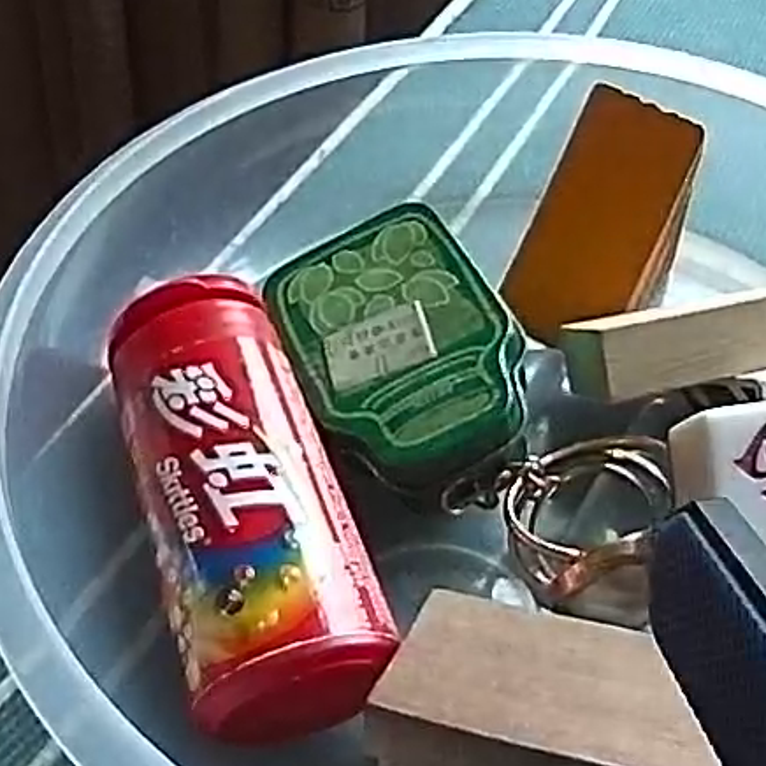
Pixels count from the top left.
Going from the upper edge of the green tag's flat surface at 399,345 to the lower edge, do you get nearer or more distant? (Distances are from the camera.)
Nearer.
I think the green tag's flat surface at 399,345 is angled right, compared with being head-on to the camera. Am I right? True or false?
False.
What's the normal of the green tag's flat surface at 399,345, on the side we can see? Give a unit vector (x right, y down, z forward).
[-0.30, -0.60, -0.74]
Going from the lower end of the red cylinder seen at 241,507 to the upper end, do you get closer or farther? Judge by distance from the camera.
Farther.
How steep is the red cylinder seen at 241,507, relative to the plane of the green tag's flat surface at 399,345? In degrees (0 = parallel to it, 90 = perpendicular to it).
4°.
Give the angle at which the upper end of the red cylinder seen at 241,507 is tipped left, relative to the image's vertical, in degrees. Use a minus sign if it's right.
16
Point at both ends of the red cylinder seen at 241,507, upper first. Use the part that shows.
176,280 and 308,733
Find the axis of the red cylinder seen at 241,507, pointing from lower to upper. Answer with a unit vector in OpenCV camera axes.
[-0.32, -0.72, 0.62]
